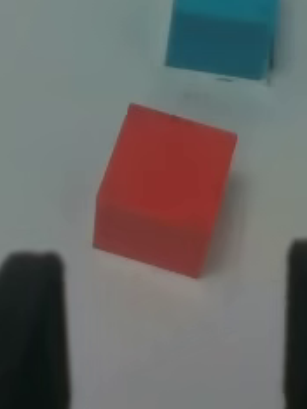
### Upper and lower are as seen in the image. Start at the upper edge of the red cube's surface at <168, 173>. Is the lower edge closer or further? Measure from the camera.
Closer

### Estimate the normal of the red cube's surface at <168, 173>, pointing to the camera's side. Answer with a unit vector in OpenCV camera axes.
(0.11, -0.39, -0.92)

